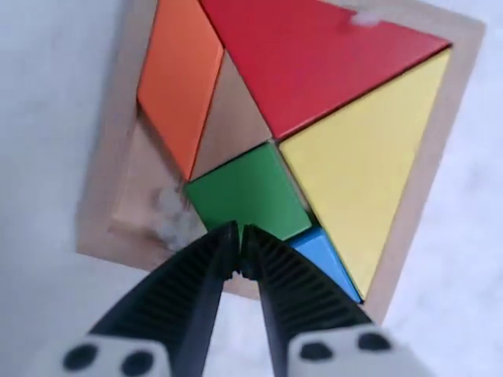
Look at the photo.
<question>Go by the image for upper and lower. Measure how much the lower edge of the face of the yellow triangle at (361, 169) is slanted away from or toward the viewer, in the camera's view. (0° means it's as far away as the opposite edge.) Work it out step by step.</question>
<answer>Normal (right, down, forward): (0.00, 0.16, -0.99)
Result: 6 deg away</answer>
